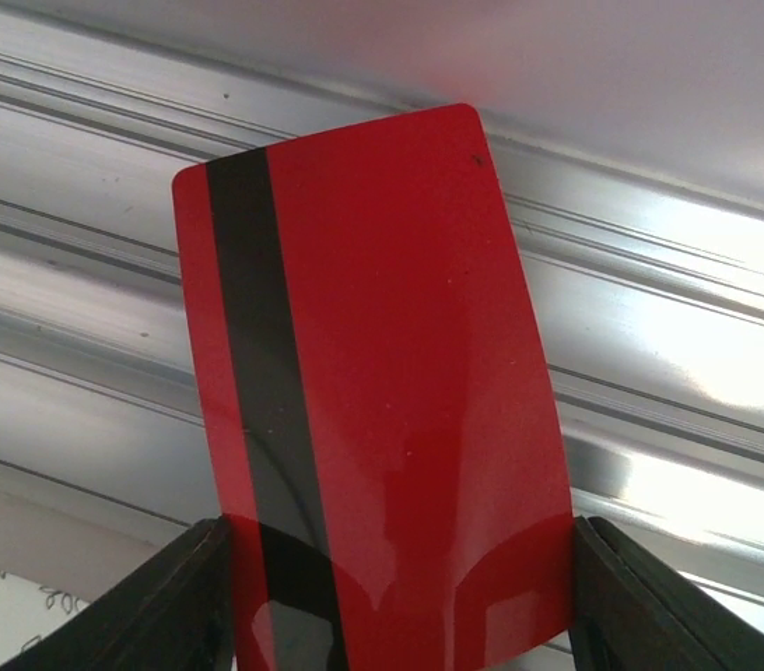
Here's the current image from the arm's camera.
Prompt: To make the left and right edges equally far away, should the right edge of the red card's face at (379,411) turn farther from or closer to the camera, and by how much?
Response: turn it farther from the camera by 4 deg

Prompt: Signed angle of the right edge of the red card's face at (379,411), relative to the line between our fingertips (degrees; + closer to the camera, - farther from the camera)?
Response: 0

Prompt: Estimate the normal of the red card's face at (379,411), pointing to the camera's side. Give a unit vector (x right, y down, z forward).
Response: (-0.06, -0.19, -0.98)

